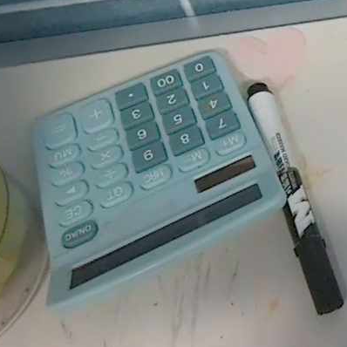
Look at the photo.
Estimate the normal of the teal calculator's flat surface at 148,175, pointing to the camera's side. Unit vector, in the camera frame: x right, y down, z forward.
x=-0.33, y=-0.60, z=-0.73
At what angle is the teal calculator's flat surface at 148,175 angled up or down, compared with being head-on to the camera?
Up by 40°.
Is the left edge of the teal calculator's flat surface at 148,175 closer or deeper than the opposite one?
Deeper.
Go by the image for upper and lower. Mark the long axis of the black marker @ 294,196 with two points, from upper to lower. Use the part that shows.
258,81 and 330,312
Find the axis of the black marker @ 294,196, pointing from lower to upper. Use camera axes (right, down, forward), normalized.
x=-0.19, y=-0.83, z=0.53
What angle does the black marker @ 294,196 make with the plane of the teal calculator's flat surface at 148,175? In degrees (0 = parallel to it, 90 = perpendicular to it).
10°.
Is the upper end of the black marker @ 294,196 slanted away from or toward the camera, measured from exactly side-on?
Away from the camera.
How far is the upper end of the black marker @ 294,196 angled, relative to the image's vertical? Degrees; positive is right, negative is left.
-18
